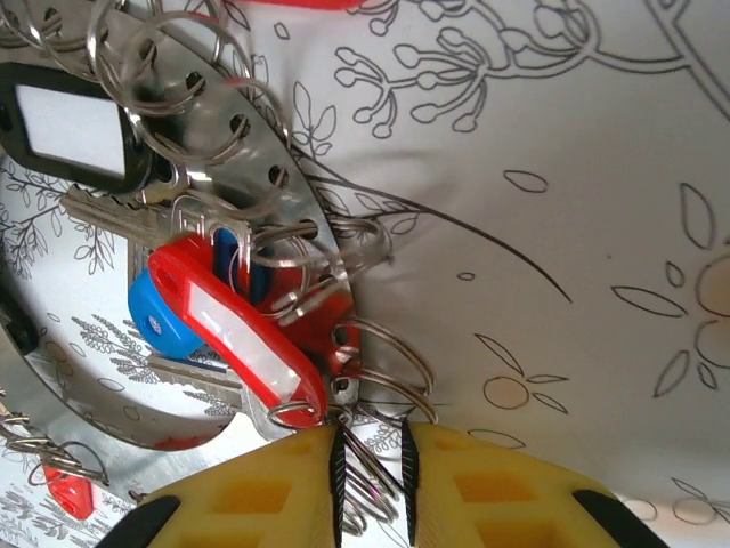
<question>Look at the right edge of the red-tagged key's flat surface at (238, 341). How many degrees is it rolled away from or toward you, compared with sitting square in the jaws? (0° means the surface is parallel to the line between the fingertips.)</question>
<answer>23° toward me</answer>
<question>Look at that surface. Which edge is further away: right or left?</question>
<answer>the left edge</answer>
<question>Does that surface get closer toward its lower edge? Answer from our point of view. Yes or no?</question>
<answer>no</answer>
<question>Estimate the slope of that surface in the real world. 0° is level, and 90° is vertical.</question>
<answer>3°</answer>
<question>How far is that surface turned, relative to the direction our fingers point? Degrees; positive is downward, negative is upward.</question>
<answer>2</answer>
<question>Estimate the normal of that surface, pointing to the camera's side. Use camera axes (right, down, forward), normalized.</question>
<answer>x=-0.39, y=0.42, z=-0.82</answer>
